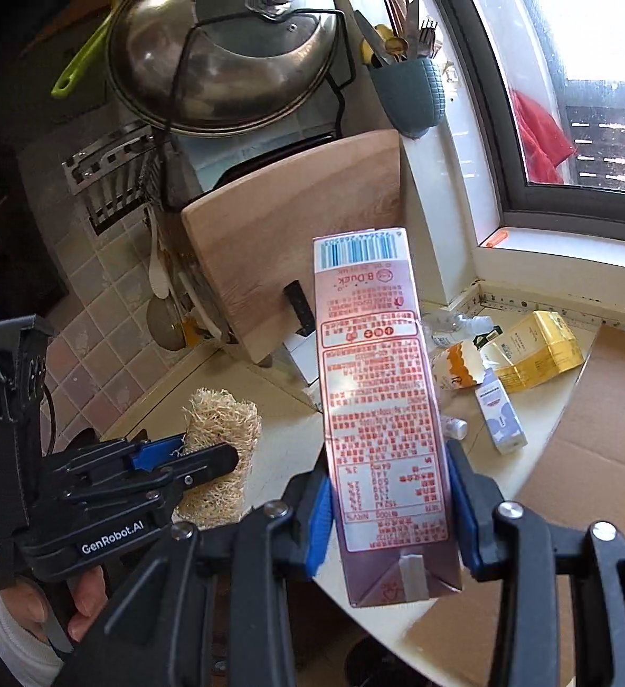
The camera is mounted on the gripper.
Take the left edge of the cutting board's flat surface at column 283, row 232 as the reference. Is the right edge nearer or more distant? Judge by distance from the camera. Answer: More distant.
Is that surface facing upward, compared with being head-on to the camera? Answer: No.
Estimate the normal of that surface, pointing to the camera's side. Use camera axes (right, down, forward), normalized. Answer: (0.64, 0.47, -0.60)
